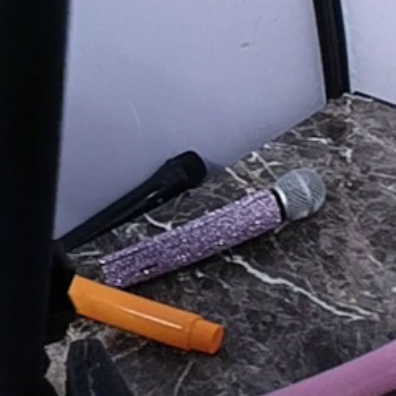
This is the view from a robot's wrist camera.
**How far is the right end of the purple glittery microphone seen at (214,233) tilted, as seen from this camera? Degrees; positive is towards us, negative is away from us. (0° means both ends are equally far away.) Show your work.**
Ends: right (323,183); left (102,277)
Axis, left to right (right, down, forward): [0.92, -0.37, 0.15]
Result: -9

